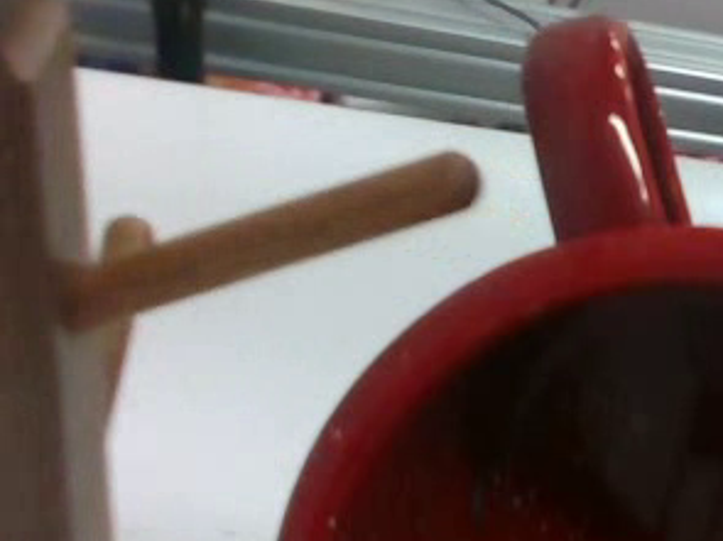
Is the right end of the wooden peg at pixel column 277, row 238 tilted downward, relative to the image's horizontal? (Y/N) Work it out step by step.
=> Ends: right column 477, row 173; left column 58, row 310
Result: N
